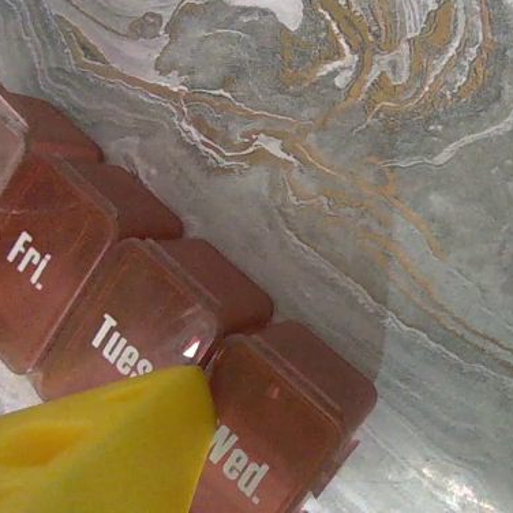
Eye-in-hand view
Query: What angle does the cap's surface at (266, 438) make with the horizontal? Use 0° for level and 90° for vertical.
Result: 3°
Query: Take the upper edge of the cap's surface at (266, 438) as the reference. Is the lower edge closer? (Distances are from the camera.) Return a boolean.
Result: false
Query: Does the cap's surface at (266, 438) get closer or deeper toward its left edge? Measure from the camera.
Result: deeper
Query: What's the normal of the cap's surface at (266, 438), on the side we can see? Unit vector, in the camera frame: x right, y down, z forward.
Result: (-0.49, 0.11, -0.87)
